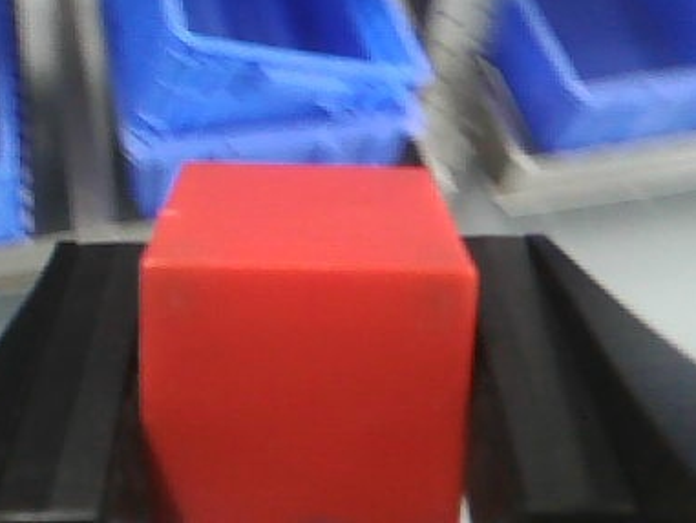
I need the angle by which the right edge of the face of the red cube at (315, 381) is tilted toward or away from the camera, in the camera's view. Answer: Away by 9 degrees.
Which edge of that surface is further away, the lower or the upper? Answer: Lower.
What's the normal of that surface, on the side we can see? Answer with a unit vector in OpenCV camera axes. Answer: [0.15, 0.52, -0.84]
